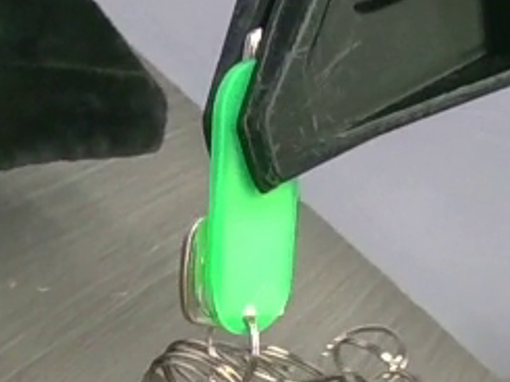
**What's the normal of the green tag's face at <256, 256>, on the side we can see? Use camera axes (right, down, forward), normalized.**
x=0.62, y=0.10, z=-0.78

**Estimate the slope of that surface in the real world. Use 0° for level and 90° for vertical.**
52°

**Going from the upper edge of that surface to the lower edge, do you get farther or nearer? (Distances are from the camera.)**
farther

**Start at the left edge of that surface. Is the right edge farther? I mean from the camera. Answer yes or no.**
yes

